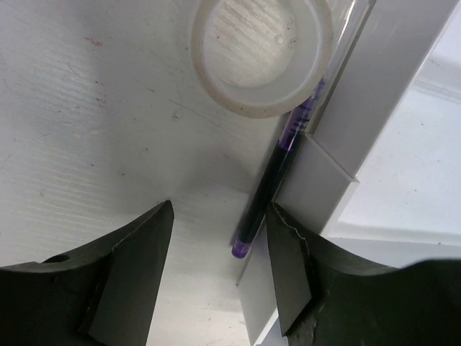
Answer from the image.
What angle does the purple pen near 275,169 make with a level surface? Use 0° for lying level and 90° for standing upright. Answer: 3°
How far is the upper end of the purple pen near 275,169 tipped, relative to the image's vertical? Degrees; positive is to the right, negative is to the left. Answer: 26
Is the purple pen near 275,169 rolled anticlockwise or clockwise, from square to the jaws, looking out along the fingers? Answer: clockwise
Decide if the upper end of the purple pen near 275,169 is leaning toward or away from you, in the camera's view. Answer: toward me
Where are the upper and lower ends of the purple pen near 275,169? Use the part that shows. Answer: 320,76 and 233,256
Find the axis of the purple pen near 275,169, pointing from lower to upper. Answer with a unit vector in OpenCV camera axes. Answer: [0.30, -0.79, -0.53]
